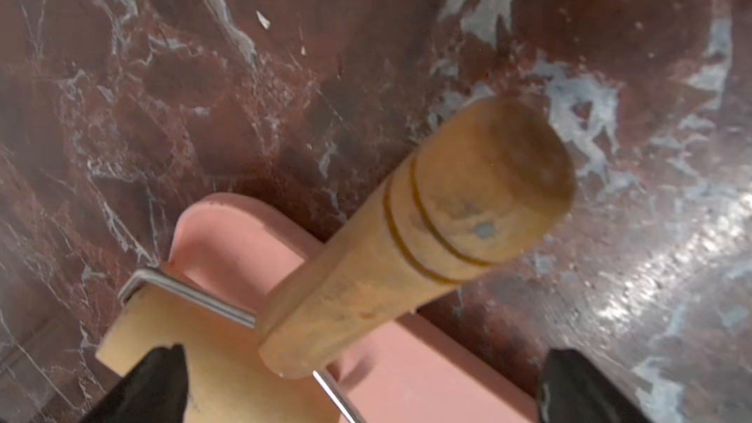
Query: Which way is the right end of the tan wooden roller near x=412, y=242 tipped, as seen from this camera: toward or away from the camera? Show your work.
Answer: Ends: right x=553, y=131; left x=261, y=359
Axis, left to right (right, down, forward): [0.54, -0.45, -0.71]
Result: Toward
